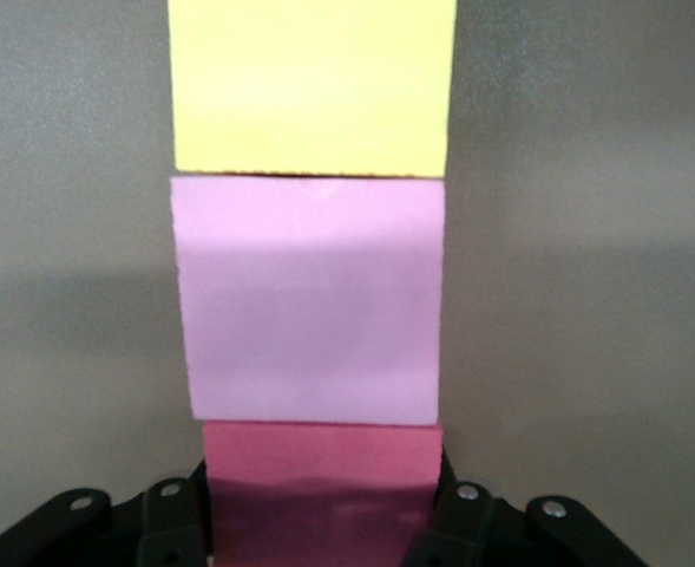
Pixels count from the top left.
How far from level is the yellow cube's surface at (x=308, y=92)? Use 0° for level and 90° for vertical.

2 deg

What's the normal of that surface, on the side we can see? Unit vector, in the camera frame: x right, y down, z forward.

(-0.03, 0.20, -0.98)

